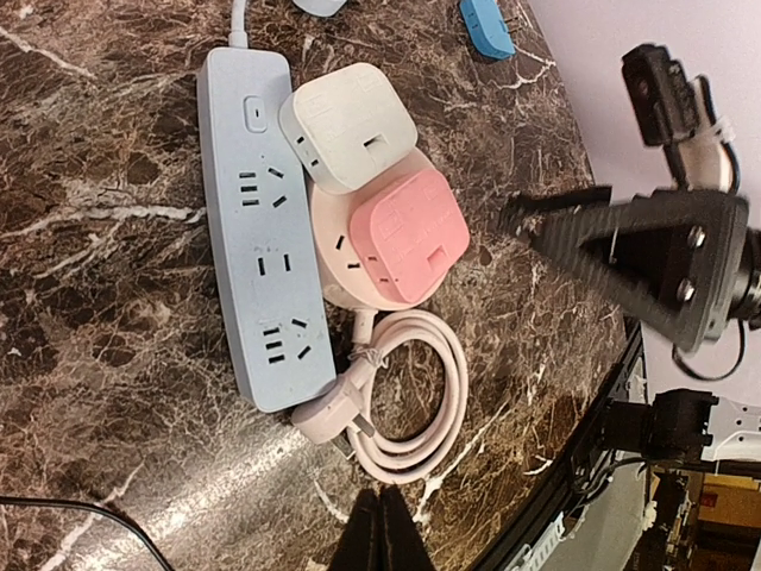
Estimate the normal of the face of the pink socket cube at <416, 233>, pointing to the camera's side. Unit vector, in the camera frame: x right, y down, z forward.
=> x=0.63, y=-0.01, z=-0.77
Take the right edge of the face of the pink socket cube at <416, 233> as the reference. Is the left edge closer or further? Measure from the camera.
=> Closer.
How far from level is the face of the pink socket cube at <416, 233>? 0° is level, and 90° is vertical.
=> 3°.
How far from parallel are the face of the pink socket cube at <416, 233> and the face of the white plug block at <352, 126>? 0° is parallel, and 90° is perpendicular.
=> 2°.
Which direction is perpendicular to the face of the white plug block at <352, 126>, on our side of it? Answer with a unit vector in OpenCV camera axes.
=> x=0.61, y=-0.03, z=-0.79
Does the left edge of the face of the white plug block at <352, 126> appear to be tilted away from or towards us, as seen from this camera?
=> Towards.
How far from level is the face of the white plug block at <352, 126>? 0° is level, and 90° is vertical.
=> 2°.
